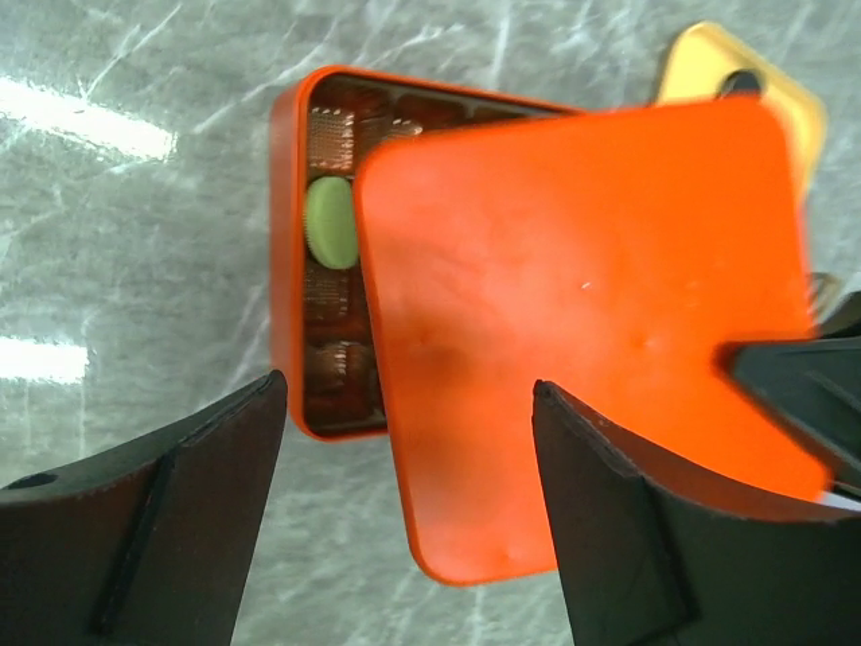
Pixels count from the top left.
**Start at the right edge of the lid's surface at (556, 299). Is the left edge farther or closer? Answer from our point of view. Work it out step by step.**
Normal (right, down, forward): (0.16, 0.10, -0.98)
Result: closer

